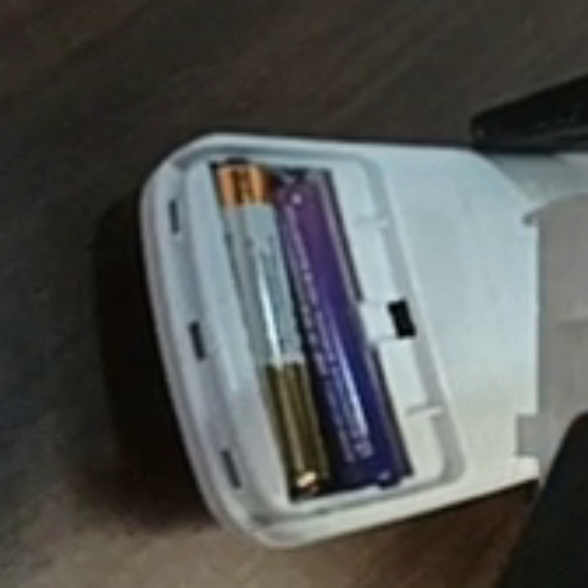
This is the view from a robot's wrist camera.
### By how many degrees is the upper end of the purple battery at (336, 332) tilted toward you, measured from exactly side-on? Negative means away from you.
-7

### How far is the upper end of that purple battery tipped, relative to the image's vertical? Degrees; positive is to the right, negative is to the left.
-13

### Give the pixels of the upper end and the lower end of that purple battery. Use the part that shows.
(301, 174) and (375, 488)

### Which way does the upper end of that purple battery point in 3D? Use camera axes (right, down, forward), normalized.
(-0.19, -0.97, 0.16)

